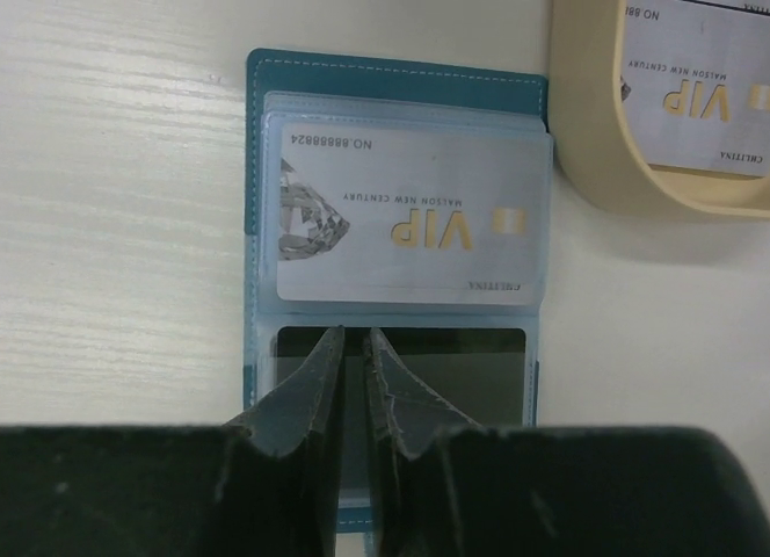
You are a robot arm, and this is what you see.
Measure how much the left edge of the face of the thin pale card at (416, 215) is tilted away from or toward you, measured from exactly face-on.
15 degrees toward
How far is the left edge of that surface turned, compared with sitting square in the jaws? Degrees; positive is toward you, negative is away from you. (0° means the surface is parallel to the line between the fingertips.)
9
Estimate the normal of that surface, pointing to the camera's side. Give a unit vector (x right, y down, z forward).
(0.20, 0.06, -0.98)
